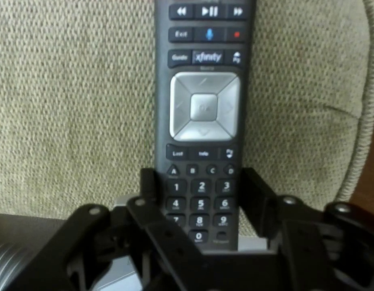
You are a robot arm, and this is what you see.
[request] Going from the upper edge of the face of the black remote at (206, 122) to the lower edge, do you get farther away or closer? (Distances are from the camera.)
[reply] farther away
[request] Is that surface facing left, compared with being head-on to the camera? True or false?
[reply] false
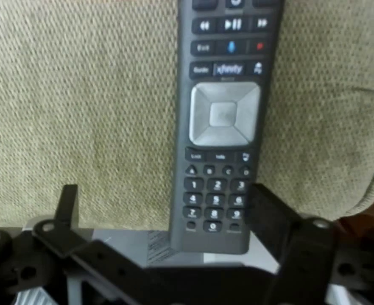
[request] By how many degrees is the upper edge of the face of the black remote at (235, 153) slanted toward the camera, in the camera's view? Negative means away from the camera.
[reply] 21
